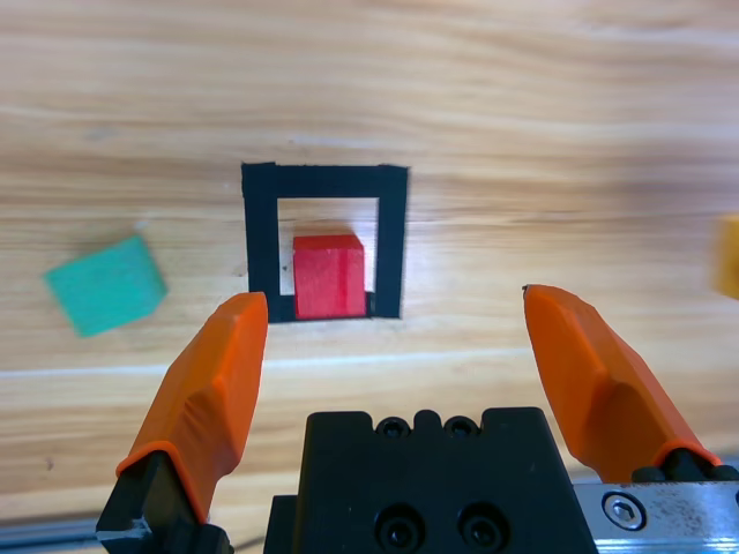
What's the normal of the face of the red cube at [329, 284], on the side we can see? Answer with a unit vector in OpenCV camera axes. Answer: x=0.18, y=0.28, z=-0.94
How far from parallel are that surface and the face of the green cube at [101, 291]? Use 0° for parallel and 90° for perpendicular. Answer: 1 degree
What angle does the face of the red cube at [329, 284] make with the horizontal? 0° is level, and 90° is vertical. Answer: 2 degrees
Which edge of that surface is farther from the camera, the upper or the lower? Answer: lower
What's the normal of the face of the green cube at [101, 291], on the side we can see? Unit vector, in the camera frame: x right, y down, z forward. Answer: x=0.17, y=0.28, z=-0.95
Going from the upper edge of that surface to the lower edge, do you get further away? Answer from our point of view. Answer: yep
